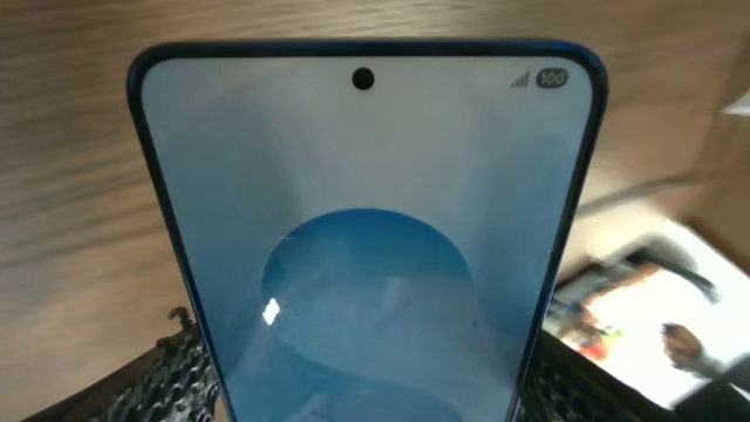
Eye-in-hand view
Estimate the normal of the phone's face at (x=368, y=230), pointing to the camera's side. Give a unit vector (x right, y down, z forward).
(-0.02, 0.45, -0.89)

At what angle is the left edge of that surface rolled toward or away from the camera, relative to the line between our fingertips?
away by 1 degree

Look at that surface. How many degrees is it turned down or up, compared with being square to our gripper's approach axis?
down by 1 degree

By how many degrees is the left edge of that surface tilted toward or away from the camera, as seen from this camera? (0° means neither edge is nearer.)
away by 2 degrees

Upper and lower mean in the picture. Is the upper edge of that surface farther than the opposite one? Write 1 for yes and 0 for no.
0

